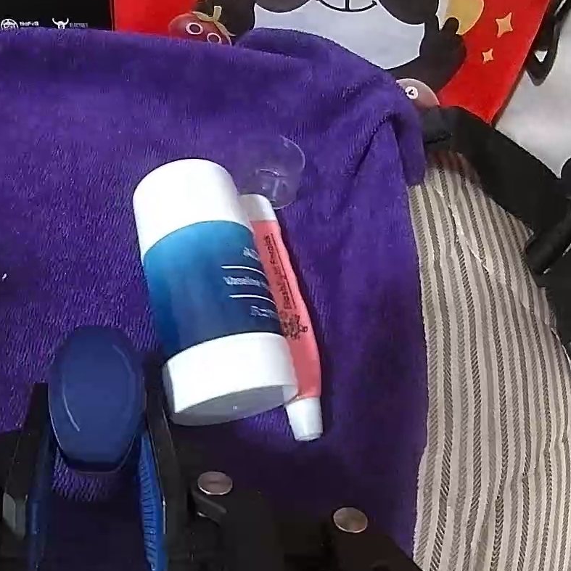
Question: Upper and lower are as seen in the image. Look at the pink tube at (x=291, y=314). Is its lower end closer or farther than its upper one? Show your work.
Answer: Ends: lower (x=318, y=438); upper (x=255, y=192)
Axis, upper to lower (right, down, forward): (0.25, 0.87, -0.43)
Result: closer

